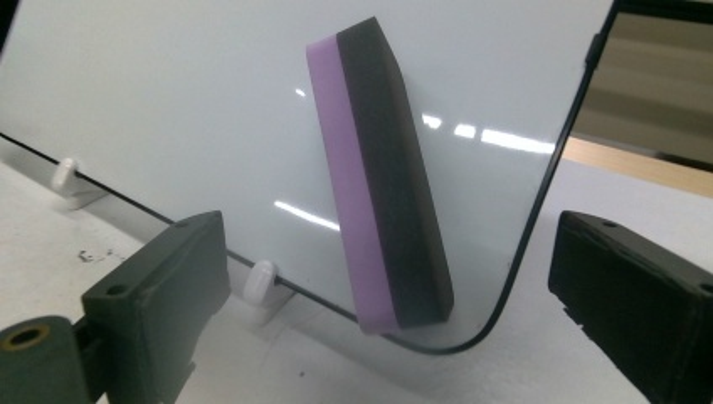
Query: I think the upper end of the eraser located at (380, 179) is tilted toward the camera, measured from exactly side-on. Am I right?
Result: no
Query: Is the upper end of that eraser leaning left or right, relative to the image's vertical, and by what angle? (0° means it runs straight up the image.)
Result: left by 14 degrees
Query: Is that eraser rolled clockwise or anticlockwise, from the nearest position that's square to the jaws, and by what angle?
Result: anticlockwise by 15 degrees
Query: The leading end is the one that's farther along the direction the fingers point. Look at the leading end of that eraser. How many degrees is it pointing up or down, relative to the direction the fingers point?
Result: up by 63 degrees
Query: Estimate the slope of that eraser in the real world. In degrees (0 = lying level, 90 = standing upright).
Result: 39 degrees
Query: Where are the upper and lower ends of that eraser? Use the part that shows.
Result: (342, 26) and (416, 327)
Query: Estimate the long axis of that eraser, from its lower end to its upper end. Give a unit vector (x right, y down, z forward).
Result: x=-0.22, y=-0.96, z=0.16
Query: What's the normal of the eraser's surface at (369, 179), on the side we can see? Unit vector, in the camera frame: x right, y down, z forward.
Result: x=-0.27, y=-0.12, z=-0.96
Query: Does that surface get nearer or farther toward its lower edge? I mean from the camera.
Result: nearer
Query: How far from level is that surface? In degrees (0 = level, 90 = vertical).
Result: 48 degrees
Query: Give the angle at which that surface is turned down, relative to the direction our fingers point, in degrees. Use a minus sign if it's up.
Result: -24
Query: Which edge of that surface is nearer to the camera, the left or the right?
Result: right
